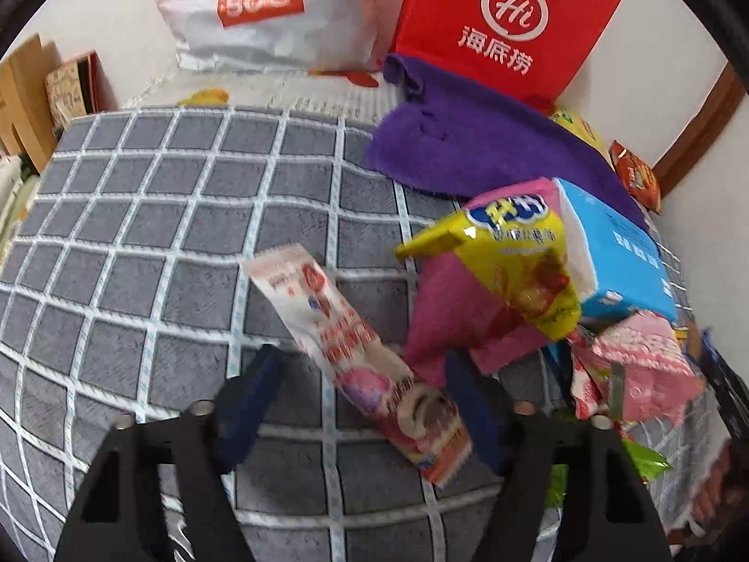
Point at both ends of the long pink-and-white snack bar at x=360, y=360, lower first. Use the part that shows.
x=464, y=467 and x=263, y=245
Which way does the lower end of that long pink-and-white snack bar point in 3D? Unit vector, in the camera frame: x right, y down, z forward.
[0.67, 0.74, -0.09]
